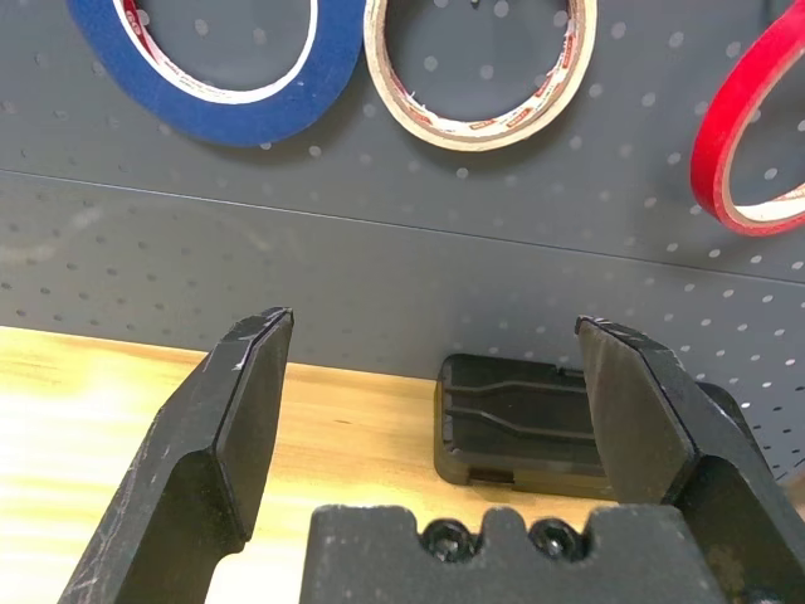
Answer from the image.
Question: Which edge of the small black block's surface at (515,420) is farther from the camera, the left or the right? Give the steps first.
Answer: Normal (right, down, forward): x=0.13, y=-0.69, z=-0.71
Result: Right

